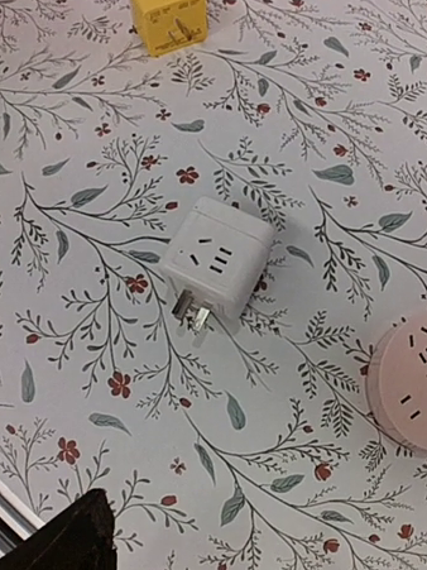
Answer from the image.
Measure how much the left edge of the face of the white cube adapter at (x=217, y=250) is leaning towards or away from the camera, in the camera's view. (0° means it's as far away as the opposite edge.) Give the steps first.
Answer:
Normal (right, down, forward): (-0.04, -0.27, -0.96)
Result: away by 2°
